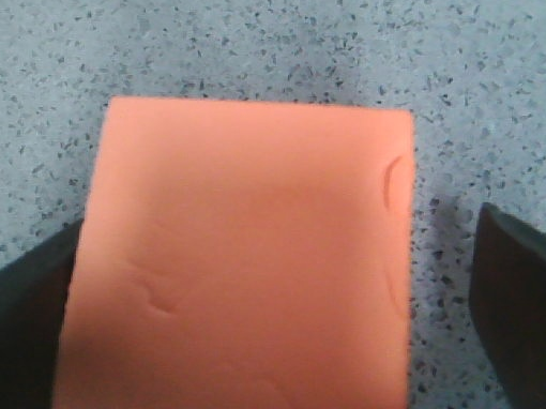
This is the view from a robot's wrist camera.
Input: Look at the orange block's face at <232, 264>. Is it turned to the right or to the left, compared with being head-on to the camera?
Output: To the left.
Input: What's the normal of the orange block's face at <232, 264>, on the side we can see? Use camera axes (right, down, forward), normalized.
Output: (-0.17, -0.15, -0.97)
